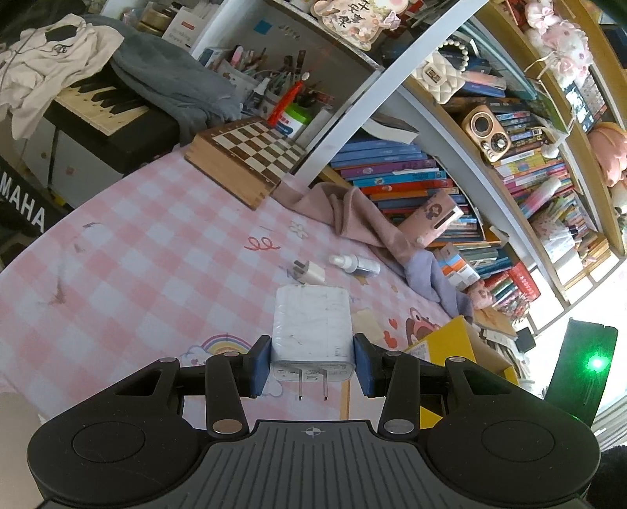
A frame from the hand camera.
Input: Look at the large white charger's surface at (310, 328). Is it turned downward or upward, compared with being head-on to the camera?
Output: Upward.
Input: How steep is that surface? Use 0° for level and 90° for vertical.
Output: 37 deg.
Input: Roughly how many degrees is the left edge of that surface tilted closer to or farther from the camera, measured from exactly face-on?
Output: Closer to the camera by 1 deg.
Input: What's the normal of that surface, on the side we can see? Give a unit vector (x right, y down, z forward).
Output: x=0.02, y=-0.75, z=-0.66
